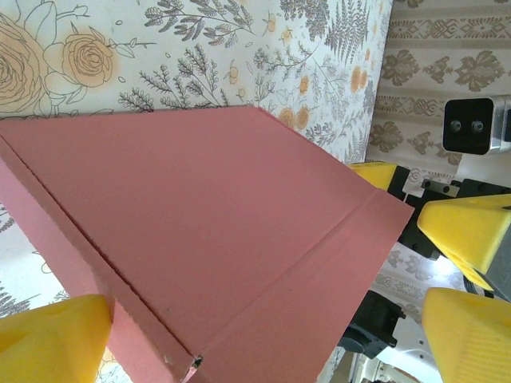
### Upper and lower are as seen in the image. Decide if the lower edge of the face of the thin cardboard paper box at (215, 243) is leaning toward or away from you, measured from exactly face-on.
Toward me

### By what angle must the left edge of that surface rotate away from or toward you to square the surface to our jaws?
Turn it 21° away from me

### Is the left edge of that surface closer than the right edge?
Yes

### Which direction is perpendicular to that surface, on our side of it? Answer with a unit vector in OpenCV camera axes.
[0.33, -0.79, -0.51]

